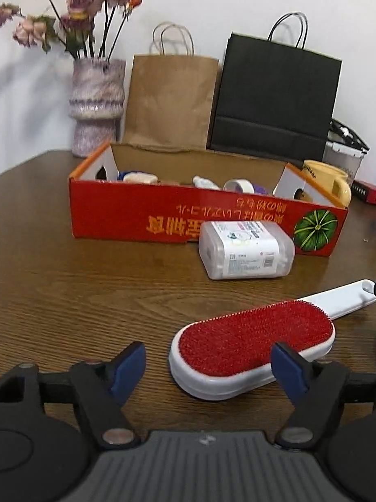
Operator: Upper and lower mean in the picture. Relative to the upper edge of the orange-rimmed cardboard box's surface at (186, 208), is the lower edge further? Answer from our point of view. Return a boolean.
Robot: True
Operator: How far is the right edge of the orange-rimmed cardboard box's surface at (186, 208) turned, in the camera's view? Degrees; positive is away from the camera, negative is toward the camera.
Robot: 3
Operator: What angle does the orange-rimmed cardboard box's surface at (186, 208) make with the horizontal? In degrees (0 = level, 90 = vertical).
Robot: 88°.
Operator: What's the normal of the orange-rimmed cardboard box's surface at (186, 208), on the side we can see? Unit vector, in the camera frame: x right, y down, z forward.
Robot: (0.06, 0.53, -0.84)
